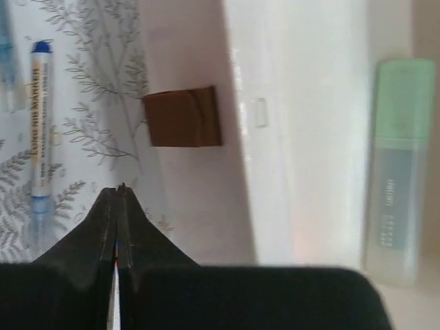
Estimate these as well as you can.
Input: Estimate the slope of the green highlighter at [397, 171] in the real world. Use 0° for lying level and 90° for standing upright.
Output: 3°.
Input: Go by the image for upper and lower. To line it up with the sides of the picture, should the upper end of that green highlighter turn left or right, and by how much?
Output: Turn it 4° left.
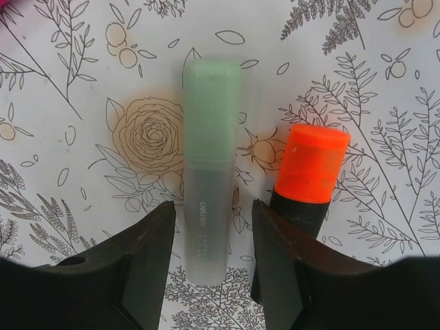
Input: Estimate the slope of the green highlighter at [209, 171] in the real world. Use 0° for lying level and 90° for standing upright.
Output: 4°.
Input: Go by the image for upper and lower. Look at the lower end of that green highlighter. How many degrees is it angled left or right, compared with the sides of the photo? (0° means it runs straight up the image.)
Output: 1° left.
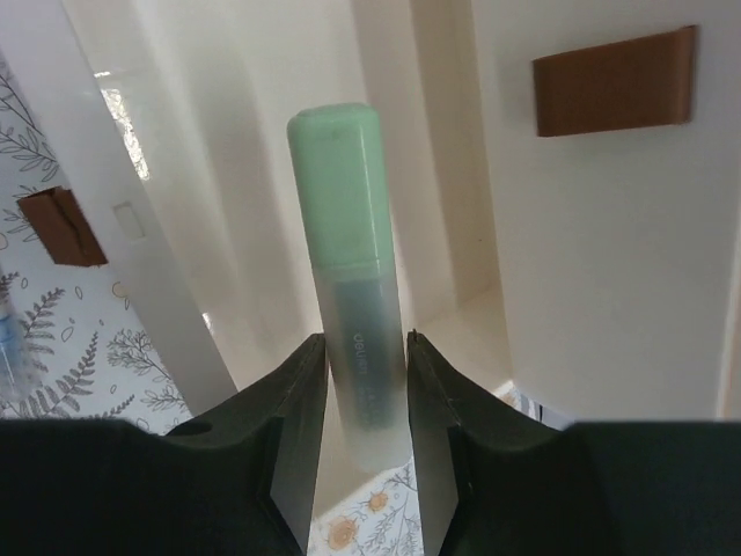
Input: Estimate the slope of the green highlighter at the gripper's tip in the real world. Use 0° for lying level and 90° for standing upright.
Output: 3°.
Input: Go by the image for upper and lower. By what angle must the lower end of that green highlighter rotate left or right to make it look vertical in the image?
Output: Turn it 8° left.
